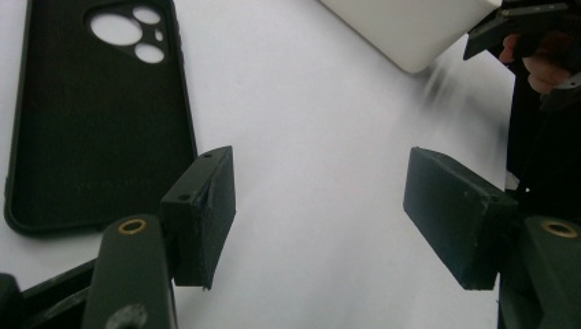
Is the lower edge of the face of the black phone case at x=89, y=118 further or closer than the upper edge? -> closer
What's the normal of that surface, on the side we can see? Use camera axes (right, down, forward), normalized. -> (0.41, -0.47, -0.78)
